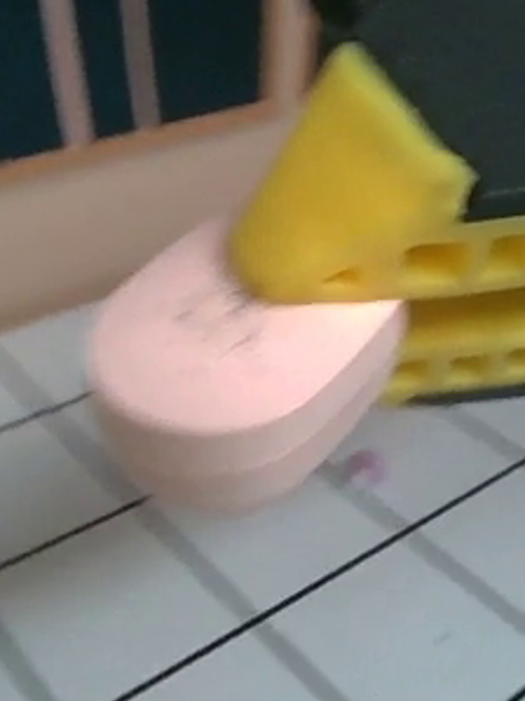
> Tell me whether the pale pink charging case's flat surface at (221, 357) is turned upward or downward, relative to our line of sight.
Upward.
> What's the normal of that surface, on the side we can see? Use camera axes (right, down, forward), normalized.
(0.02, -0.53, -0.85)
